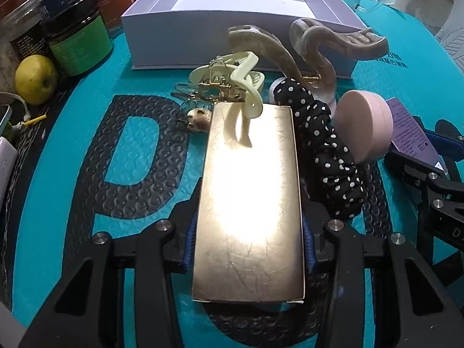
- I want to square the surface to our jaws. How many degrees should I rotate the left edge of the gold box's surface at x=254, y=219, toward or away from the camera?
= Turn it away from the camera by 2°.
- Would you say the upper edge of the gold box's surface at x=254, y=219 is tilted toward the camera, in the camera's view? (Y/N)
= N
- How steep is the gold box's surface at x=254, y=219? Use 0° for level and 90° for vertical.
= 1°.
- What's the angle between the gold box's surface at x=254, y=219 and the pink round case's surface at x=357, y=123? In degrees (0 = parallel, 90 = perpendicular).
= 82°.
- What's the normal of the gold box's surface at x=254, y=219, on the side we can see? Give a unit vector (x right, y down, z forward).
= [-0.01, -0.38, -0.92]
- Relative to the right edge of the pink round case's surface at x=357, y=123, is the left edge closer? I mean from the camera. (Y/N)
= N
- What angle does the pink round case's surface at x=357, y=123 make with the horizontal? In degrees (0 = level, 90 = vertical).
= 84°.
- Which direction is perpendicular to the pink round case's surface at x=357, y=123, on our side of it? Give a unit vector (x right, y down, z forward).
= [-0.99, 0.03, -0.15]
